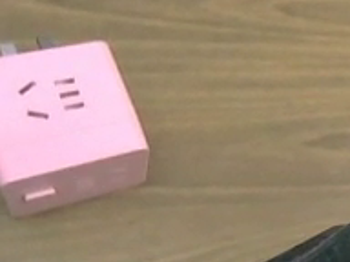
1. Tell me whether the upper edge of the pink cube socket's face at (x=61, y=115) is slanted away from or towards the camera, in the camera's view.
Away from the camera.
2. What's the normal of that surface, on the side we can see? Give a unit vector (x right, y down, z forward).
x=0.07, y=-0.34, z=-0.94
